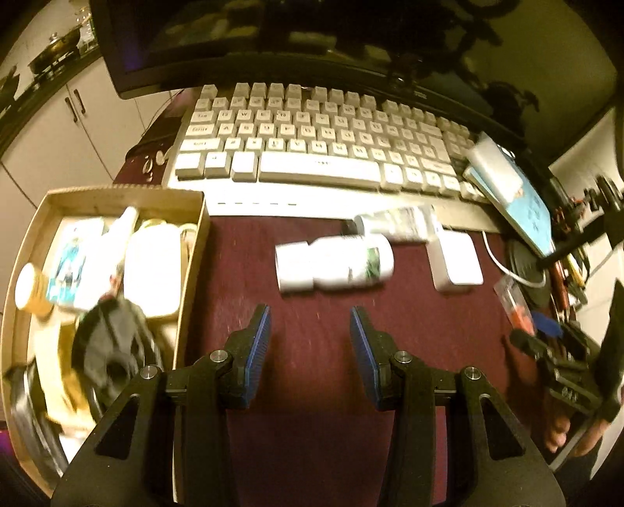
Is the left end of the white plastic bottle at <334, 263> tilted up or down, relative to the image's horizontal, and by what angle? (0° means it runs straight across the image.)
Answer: 6 deg down
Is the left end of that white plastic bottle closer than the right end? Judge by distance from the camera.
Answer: yes
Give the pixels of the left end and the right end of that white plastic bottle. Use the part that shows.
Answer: <276, 270> and <393, 257>
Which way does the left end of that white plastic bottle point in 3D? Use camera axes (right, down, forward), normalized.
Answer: (-0.99, 0.10, -0.13)
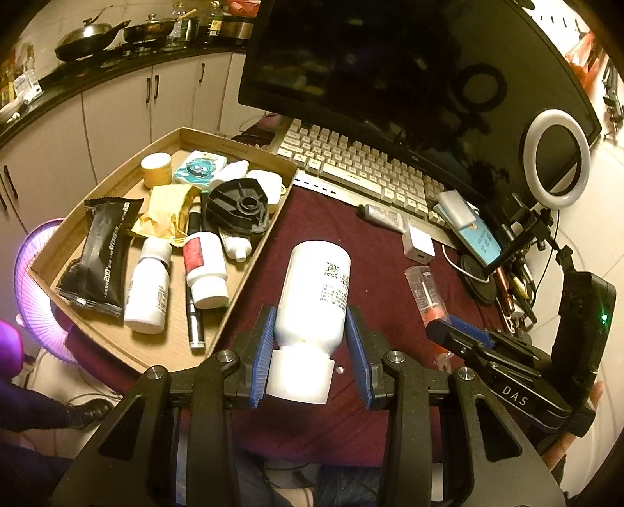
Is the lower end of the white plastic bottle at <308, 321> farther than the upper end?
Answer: no
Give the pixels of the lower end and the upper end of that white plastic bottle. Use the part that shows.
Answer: <293, 401> and <323, 240>
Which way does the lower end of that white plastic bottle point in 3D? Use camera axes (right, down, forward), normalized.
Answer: (-0.17, 0.84, -0.51)
